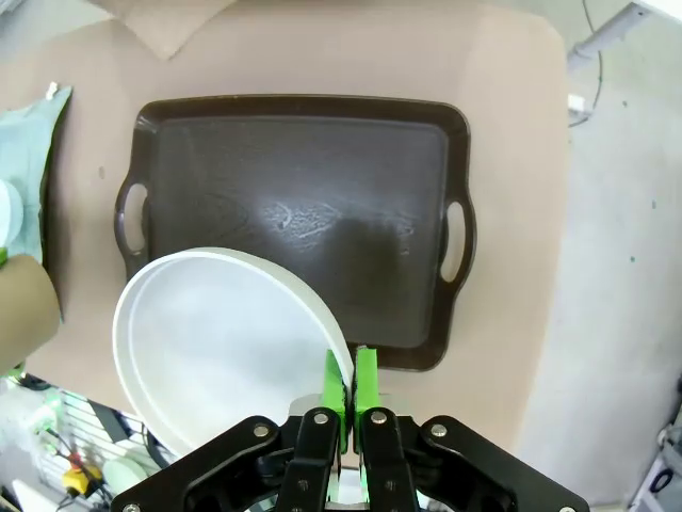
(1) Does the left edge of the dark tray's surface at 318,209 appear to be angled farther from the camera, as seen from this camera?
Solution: yes
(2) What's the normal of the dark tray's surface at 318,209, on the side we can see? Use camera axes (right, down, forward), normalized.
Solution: x=-0.21, y=0.14, z=-0.97
